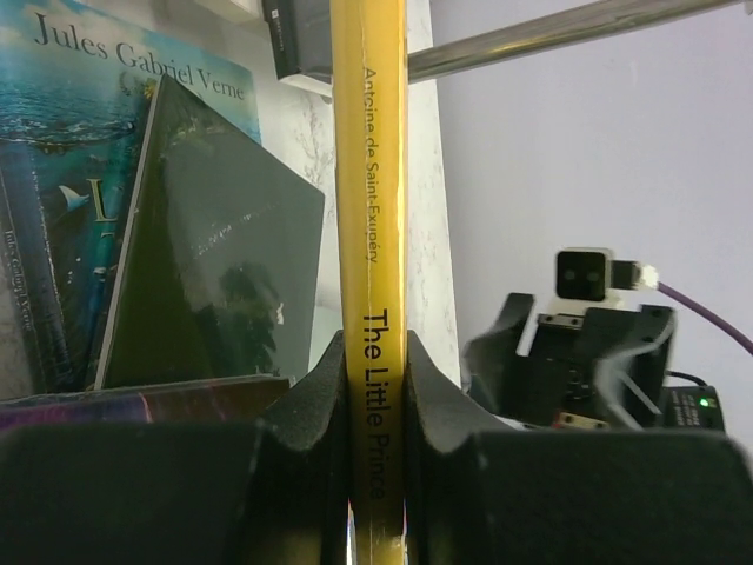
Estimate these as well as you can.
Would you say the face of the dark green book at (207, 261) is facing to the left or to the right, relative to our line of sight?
right

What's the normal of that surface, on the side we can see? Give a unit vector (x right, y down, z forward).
[0.91, -0.04, -0.42]

